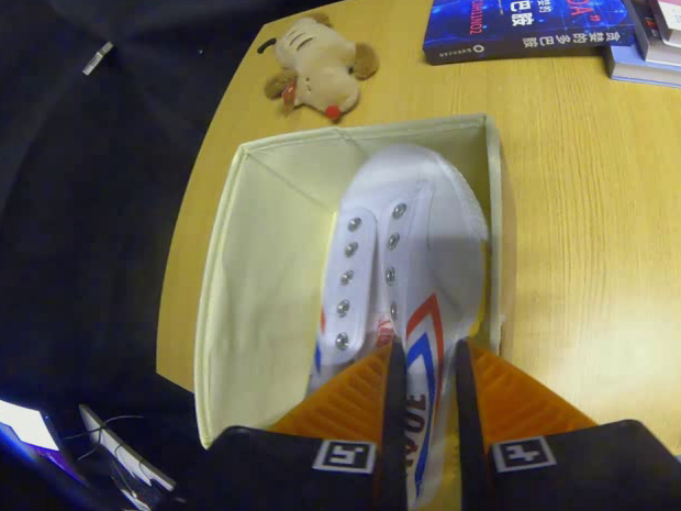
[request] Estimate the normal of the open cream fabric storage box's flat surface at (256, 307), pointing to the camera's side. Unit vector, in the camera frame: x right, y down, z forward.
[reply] x=0.83, y=0.02, z=-0.55
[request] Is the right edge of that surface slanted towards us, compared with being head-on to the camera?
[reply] nope
